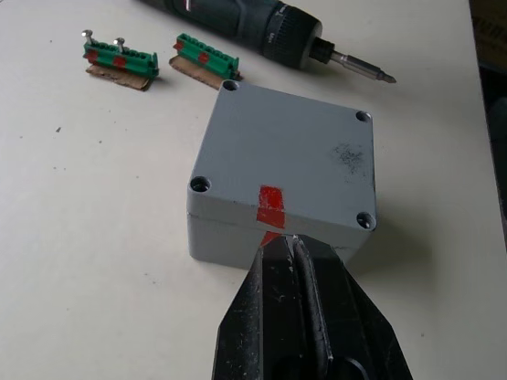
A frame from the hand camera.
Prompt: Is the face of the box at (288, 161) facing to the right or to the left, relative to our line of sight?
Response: Right.

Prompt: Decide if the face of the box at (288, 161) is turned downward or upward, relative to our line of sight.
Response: Up.

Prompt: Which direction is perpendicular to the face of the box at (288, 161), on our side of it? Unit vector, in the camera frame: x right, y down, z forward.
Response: x=0.14, y=-0.59, z=-0.79

